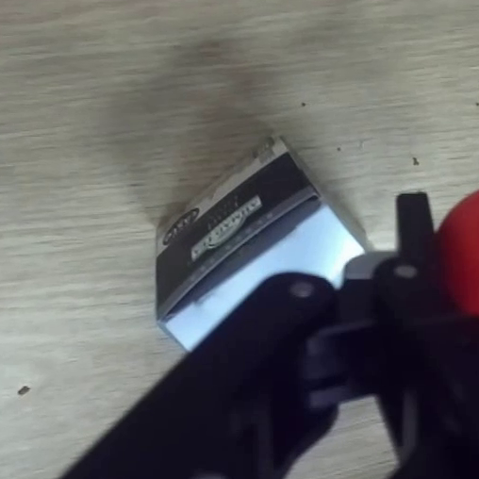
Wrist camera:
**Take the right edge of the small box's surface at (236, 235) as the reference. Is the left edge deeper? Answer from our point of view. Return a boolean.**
true

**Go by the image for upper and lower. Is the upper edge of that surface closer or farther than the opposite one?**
farther

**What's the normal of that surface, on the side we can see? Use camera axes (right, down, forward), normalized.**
[-0.64, -0.65, -0.40]

